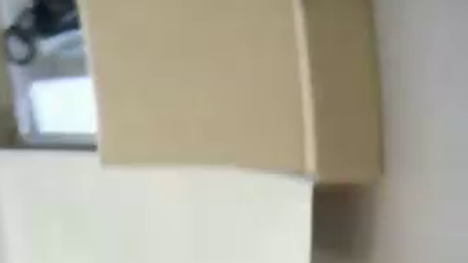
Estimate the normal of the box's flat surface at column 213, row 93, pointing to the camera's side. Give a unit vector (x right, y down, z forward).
[-0.26, 0.04, -0.96]
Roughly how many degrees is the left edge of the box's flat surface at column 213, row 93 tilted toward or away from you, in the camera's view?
Away by 17°
